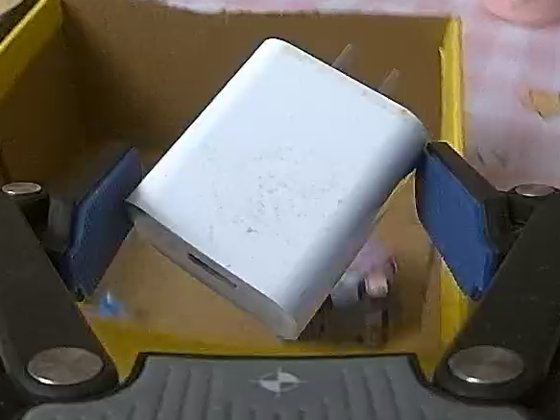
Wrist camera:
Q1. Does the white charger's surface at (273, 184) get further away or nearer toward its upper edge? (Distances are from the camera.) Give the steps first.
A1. Normal (right, down, forward): (-0.02, -0.38, -0.92)
Result: Further away

